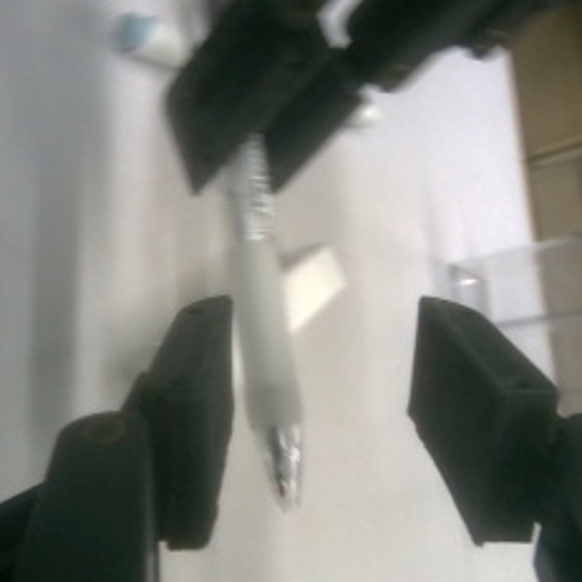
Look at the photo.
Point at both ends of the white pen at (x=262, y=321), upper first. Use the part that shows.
(x=237, y=138) and (x=288, y=507)

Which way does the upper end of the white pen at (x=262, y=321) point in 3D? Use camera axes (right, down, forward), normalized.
[-0.15, -0.96, 0.25]

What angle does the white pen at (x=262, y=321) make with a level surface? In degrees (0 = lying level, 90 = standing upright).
5 deg

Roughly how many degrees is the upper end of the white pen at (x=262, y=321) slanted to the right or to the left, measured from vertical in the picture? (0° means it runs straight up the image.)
8 deg to the left

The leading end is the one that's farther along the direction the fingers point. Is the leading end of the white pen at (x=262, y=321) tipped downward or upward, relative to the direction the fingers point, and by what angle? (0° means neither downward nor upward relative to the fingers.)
59 deg upward

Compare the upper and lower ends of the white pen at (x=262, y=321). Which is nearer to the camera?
the lower end

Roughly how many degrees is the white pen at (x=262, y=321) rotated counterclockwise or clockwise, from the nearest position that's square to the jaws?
10 deg counterclockwise

